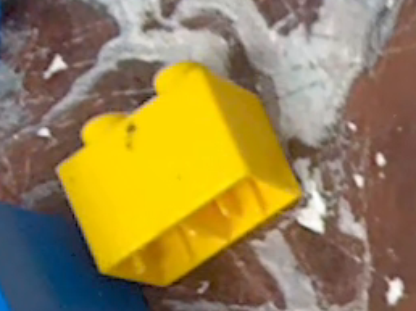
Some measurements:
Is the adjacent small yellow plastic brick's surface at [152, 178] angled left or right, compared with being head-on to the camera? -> left
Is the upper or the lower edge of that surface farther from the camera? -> upper
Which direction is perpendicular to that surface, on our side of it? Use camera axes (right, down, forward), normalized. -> [-0.61, -0.20, -0.77]
